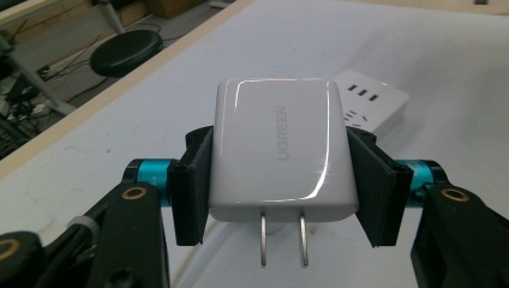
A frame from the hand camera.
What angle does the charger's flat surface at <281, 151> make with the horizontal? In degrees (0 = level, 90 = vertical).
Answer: 15 degrees.
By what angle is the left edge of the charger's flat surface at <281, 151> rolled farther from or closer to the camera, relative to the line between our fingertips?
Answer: 1 degree farther.
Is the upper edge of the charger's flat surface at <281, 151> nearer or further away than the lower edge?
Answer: Further away.
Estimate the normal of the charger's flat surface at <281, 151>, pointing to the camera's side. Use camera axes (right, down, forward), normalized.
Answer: x=-0.02, y=-0.48, z=-0.88
